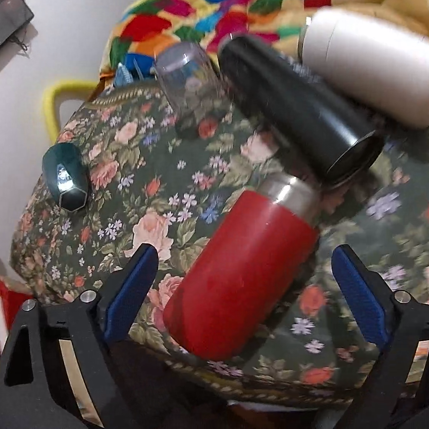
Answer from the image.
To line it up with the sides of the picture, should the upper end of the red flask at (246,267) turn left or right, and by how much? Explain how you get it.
Ends: upper (298,178); lower (190,352)
Result: Turn it 32 degrees left
